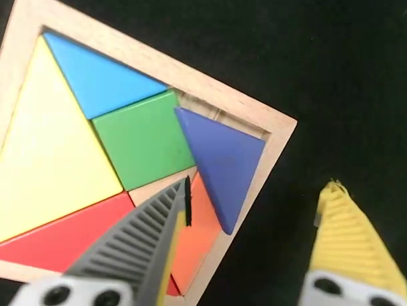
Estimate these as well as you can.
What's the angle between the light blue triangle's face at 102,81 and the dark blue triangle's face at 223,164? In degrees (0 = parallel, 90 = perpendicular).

2°

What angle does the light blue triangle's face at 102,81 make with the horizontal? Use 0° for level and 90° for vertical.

2°

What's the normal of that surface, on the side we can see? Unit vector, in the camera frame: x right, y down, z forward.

(0.19, 0.35, -0.92)

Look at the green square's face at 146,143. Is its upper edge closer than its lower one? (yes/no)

Yes

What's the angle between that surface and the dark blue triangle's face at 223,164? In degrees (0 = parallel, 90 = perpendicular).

2°

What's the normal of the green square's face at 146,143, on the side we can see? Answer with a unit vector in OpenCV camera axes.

(0.19, 0.35, -0.92)

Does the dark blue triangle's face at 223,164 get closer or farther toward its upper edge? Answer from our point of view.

Closer

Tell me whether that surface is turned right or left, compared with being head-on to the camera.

Right

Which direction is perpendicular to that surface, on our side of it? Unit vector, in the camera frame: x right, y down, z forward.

(0.22, 0.34, -0.91)

